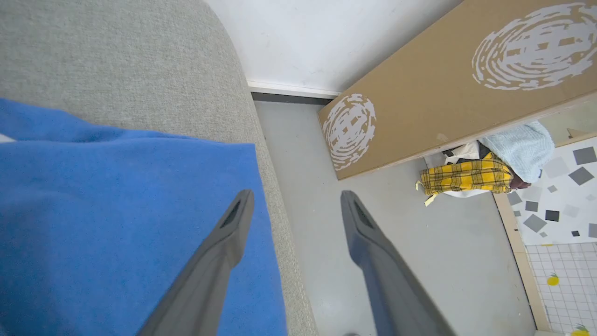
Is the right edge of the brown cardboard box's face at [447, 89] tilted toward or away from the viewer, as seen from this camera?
toward the viewer

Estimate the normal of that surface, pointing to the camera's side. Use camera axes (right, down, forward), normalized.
(-0.83, 0.08, -0.56)

